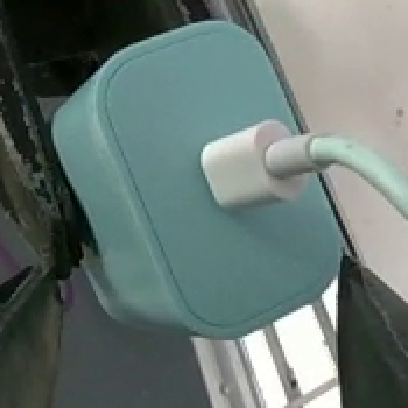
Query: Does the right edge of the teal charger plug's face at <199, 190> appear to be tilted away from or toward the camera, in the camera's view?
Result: away
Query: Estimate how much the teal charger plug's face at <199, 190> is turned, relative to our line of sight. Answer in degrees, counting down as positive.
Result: -3
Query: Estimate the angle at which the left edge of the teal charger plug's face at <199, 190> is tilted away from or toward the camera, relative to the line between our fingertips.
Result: toward by 21 deg
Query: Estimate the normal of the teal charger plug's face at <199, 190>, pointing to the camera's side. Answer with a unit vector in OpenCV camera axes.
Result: (0.32, -0.04, -0.95)
